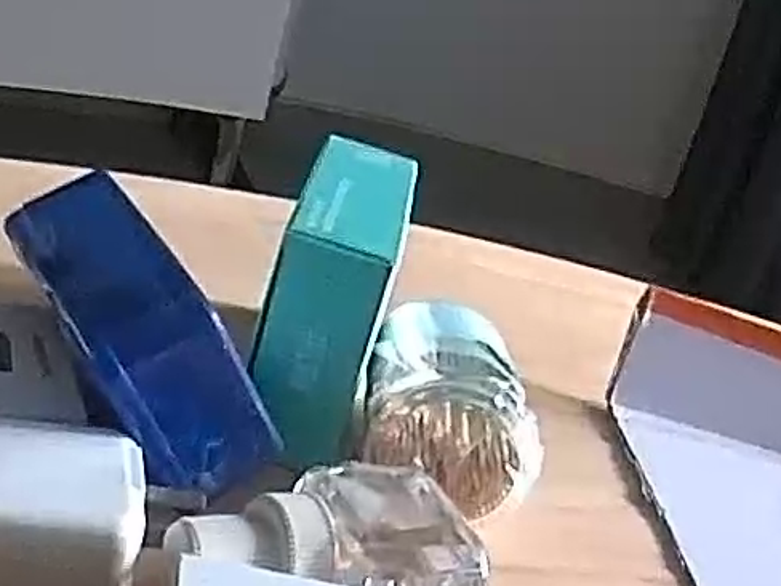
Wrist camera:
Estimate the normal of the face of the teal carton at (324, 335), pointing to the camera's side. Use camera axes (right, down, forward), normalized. [-0.07, 0.32, -0.94]
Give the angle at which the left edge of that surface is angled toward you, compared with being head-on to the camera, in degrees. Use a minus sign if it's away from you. -7
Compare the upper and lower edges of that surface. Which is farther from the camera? lower
